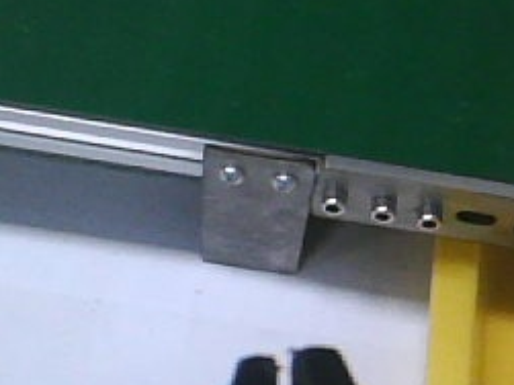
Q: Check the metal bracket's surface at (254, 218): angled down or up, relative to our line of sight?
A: down
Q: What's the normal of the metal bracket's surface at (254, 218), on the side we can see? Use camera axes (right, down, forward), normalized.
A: [-0.14, 0.85, -0.51]
